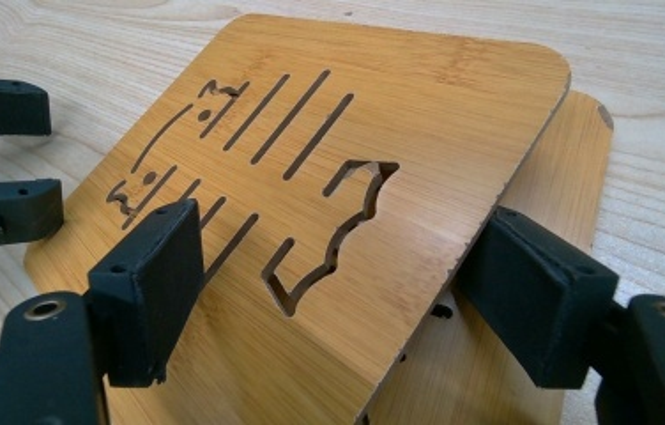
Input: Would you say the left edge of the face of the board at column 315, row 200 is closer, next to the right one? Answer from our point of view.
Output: No.
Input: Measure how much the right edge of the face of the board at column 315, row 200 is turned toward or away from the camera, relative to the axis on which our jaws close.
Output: 22 deg toward the camera.
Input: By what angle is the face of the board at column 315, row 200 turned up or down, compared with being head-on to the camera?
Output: 31 deg up.
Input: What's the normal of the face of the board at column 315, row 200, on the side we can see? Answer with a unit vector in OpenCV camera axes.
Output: [-0.30, -0.46, -0.84]
